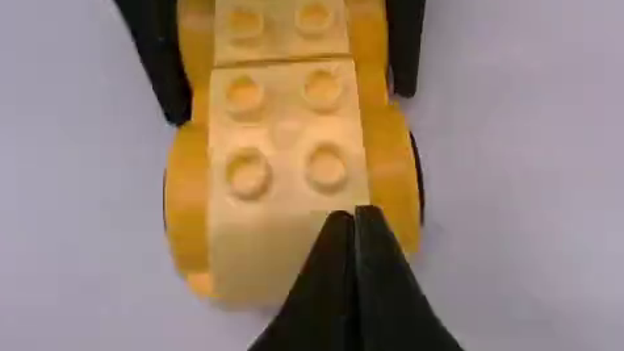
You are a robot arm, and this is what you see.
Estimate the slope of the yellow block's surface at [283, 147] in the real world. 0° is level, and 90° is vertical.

5 degrees

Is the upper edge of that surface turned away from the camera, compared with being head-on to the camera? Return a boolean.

true

